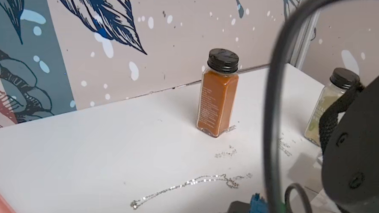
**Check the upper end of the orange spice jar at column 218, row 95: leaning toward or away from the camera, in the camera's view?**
Toward the camera.

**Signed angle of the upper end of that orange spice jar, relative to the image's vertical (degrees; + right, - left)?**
9

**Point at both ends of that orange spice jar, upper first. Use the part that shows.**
column 225, row 49 and column 211, row 136

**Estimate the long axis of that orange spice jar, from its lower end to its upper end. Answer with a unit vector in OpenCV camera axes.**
[0.12, -0.90, -0.42]

